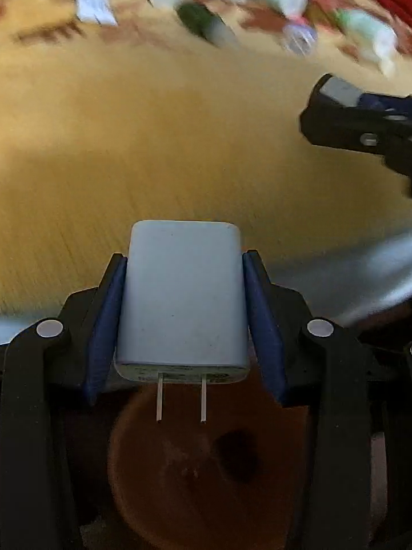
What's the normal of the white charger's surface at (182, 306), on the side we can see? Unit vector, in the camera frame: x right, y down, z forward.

x=0.09, y=-0.51, z=-0.86

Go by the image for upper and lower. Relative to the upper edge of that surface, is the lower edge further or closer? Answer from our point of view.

closer

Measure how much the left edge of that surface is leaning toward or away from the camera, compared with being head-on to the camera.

toward by 2 degrees

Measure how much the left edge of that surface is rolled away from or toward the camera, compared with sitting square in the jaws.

toward by 2 degrees

